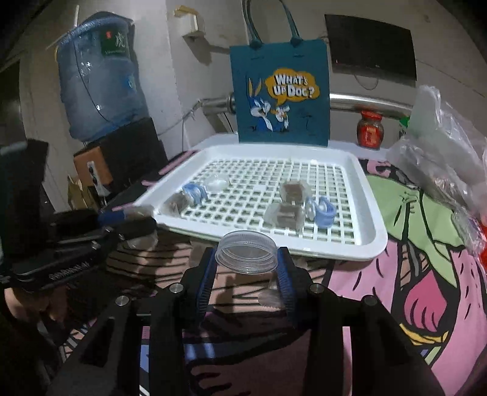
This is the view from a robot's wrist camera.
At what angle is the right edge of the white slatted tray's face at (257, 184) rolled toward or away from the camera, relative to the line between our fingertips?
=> toward by 7°
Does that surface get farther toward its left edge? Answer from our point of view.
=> yes
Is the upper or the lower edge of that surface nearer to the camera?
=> lower
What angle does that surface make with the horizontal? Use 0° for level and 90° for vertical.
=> 0°
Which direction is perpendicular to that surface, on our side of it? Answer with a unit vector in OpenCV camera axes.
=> x=-0.12, y=-0.83, z=-0.55
